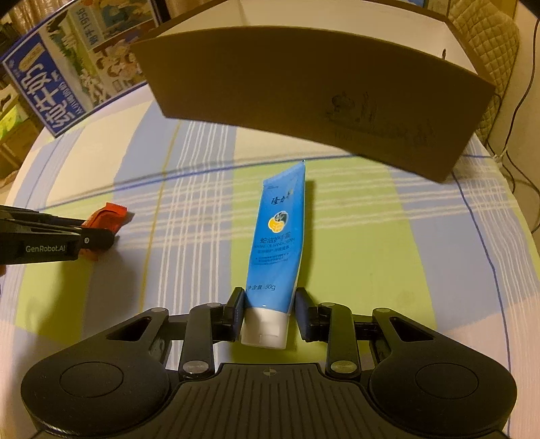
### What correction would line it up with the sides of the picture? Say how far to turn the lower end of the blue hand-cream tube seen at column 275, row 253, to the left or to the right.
turn it right by 7 degrees

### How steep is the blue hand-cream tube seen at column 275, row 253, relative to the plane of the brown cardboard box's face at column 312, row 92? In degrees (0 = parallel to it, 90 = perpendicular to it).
74 degrees

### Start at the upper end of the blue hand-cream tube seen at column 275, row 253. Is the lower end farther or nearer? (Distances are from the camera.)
nearer

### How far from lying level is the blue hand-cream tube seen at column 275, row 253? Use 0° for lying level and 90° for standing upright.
1 degree

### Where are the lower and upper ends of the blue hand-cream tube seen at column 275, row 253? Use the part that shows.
column 263, row 347 and column 287, row 159

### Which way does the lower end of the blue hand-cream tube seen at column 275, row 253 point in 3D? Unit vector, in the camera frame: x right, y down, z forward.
x=-0.13, y=0.86, z=-0.49

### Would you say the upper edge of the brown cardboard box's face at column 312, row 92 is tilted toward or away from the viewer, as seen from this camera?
toward

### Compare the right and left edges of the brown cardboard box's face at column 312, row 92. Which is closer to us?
right

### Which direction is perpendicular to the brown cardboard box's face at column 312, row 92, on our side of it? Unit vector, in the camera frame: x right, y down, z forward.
x=-0.39, y=0.83, z=-0.39

